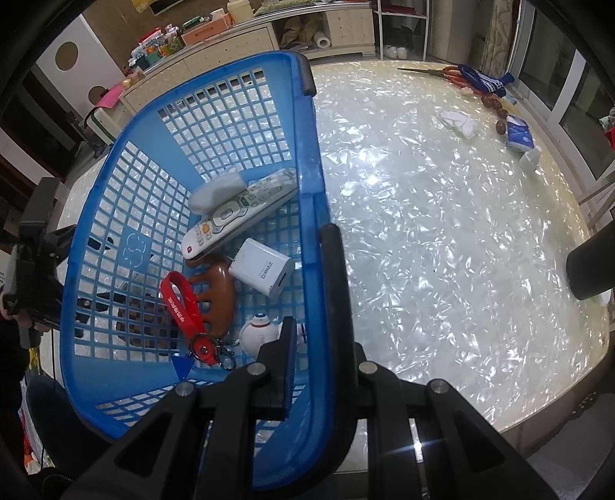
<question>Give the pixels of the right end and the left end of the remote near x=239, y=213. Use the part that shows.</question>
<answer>x=298, y=175 and x=182, y=255</answer>
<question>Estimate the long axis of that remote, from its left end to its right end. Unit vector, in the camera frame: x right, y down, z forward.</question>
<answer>x=0.81, y=-0.57, z=0.16</answer>
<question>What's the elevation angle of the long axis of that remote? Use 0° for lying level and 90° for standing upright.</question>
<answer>5°.</answer>
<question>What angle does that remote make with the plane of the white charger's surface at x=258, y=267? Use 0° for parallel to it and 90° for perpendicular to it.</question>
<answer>6°.</answer>
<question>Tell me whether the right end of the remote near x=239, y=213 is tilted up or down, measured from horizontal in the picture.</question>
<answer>Up.</answer>
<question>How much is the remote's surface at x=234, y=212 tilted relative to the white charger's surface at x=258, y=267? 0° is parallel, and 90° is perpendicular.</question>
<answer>7°.</answer>
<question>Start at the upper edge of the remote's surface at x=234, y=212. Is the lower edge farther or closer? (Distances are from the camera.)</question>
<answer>Closer.</answer>
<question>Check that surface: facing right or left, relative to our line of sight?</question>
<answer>Left.</answer>
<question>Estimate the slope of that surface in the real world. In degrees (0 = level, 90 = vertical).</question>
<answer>5°.</answer>
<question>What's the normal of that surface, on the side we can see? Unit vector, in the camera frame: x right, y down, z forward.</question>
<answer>x=-0.12, y=-0.42, z=-0.90</answer>
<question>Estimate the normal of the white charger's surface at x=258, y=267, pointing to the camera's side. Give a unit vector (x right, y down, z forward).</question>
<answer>x=-0.15, y=-0.30, z=-0.94</answer>
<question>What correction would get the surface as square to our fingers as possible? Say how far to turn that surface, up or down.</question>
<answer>Turn it 30° down.</answer>
